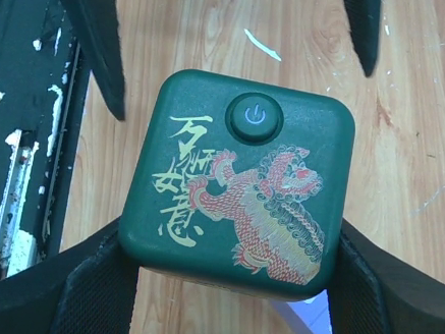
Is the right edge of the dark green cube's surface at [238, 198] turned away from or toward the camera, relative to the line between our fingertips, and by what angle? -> away by 1°
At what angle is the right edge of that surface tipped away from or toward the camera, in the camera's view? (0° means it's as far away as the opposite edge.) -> 0°
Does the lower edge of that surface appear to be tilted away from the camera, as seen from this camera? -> no
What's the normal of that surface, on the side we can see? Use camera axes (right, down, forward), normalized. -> x=-0.04, y=-0.30, z=-0.95
